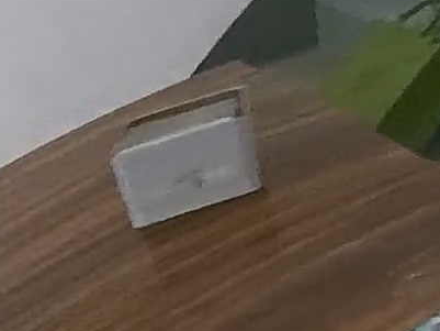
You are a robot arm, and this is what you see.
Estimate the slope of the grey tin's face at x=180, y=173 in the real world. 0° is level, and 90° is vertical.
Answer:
87°
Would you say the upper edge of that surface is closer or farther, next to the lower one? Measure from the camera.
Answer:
closer
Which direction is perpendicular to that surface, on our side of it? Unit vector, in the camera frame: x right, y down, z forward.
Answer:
x=-0.02, y=0.36, z=-0.93
